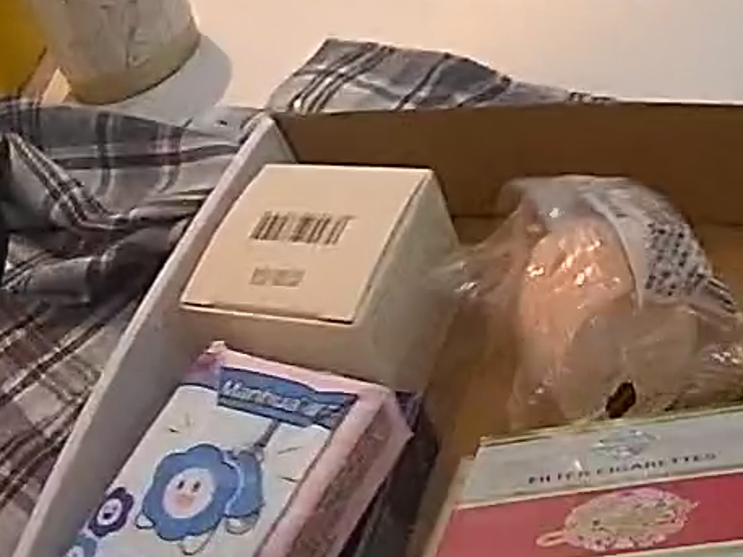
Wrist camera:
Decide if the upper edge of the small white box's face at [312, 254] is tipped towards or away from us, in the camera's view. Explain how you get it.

Normal (right, down, forward): x=-0.32, y=-0.63, z=-0.71
Result: away

